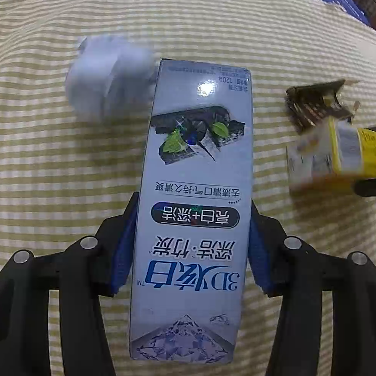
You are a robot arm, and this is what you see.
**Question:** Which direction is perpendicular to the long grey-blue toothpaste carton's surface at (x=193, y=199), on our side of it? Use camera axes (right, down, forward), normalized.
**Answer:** x=0.05, y=-0.14, z=-0.99

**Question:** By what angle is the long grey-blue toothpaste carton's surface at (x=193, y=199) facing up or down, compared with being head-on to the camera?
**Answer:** 6 deg up

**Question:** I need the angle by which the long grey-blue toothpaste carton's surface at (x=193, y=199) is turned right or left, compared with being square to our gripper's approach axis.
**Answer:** 4 deg right

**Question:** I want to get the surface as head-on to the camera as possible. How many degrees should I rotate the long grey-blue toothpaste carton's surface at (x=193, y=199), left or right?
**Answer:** Turn it 4 deg left

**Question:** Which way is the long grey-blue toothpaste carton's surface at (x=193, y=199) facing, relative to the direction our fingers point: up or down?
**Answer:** Up

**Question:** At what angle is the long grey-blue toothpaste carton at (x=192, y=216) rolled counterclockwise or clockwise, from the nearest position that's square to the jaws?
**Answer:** 6 deg clockwise

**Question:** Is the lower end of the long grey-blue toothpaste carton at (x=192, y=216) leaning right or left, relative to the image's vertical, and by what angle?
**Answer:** 5 deg left

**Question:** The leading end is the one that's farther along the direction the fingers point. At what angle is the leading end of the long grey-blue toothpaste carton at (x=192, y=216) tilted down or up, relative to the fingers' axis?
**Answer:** 54 deg up

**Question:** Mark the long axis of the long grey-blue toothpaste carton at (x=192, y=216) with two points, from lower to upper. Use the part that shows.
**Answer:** (x=178, y=366) and (x=205, y=61)

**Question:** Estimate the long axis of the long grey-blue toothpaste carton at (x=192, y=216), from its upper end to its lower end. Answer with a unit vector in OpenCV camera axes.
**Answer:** x=-0.09, y=0.98, z=-0.16

